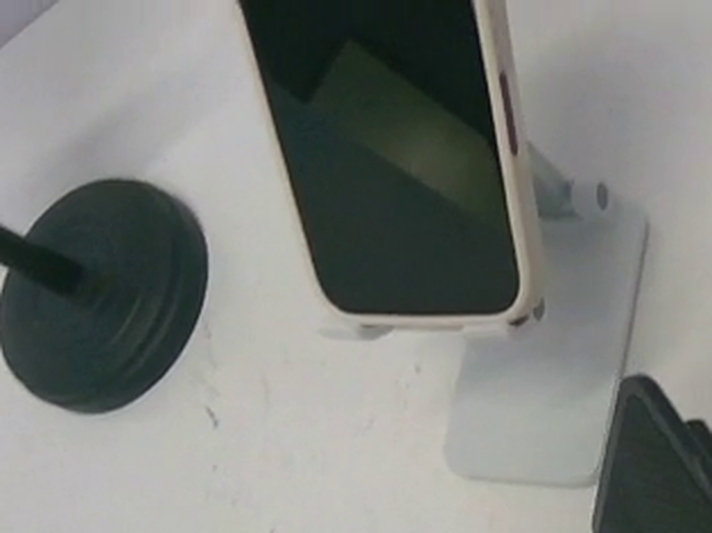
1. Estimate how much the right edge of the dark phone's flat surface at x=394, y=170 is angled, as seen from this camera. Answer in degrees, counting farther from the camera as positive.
-36
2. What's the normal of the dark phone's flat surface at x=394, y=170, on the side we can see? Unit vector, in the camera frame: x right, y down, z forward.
(-0.61, 0.21, -0.76)
